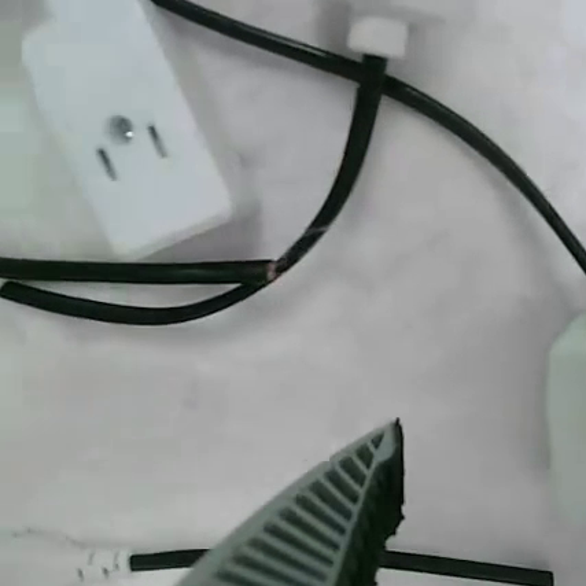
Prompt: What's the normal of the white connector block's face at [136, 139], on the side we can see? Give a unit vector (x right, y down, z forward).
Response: [-0.19, 0.32, -0.93]

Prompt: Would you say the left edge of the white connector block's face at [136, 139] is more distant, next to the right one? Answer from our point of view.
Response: yes

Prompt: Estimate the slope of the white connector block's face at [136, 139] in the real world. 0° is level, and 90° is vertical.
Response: 4°

